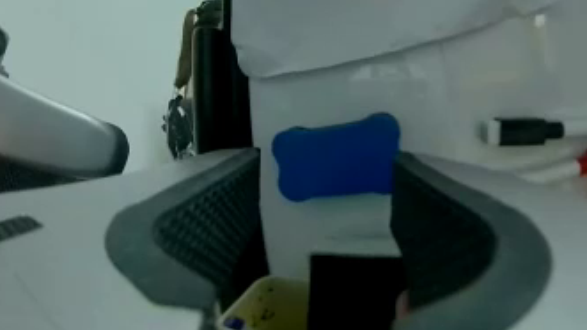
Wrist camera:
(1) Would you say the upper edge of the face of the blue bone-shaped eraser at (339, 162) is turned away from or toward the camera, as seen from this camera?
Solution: Toward the camera.
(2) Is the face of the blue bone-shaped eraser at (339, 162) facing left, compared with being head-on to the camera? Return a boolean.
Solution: True
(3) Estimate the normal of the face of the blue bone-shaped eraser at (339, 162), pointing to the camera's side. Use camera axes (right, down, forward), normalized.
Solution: x=-0.44, y=0.19, z=-0.88
